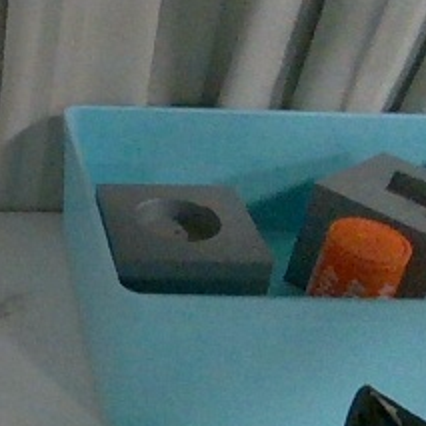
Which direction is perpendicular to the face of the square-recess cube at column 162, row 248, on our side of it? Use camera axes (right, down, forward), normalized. [0.17, -0.83, -0.53]
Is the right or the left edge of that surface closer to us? left
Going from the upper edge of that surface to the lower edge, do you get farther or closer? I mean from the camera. closer
